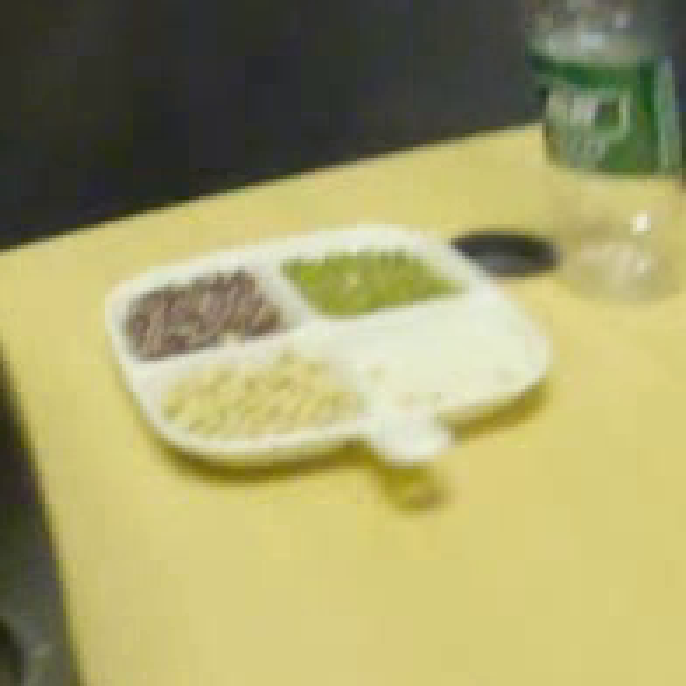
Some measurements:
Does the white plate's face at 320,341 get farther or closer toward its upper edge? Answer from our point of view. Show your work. Normal (right, down, forward): (-0.04, -0.83, -0.56)
Result: Farther
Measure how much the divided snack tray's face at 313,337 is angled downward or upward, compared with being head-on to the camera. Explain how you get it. Normal (right, down, forward): (-0.04, -0.83, -0.56)
Result: Upward by 56 degrees
